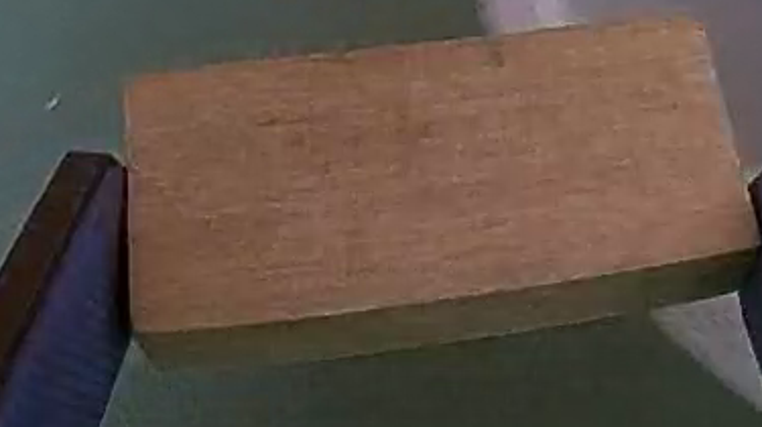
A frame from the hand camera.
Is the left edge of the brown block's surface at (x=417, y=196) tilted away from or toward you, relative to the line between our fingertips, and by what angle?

0 degrees

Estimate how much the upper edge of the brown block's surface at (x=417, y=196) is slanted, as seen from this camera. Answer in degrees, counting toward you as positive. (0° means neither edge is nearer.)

-24

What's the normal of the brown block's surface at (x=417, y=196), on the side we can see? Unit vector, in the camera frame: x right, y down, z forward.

x=-0.03, y=-0.39, z=-0.92

